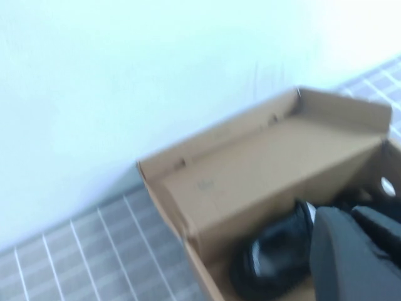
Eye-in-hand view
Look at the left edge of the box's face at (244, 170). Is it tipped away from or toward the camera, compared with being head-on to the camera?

away

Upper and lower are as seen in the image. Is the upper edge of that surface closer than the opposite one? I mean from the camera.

no

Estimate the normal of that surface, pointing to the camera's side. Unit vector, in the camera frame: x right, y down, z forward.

x=-0.33, y=-0.85, z=-0.40

